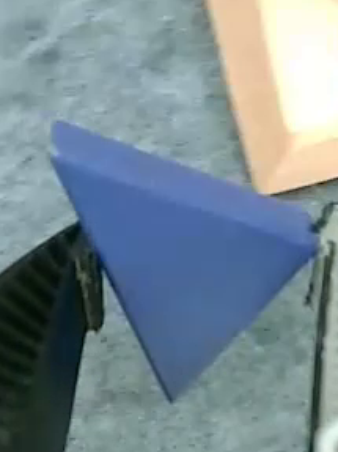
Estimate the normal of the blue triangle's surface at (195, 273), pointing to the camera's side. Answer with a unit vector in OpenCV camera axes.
x=0.01, y=0.59, z=-0.80
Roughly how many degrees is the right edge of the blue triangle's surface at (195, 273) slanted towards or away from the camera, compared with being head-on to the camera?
away from the camera by 3 degrees
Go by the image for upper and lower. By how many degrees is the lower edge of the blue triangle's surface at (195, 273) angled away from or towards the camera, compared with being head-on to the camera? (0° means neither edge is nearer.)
away from the camera by 40 degrees
